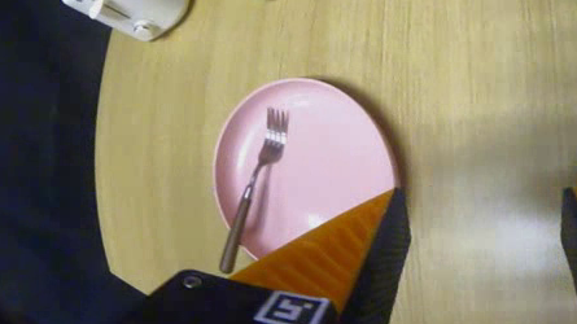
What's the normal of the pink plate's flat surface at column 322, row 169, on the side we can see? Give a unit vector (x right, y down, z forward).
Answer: (-0.62, 0.02, -0.78)
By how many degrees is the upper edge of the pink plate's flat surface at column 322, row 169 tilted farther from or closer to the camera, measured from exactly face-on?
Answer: 3° closer to the camera
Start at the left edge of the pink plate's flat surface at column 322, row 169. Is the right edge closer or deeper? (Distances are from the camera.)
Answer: closer
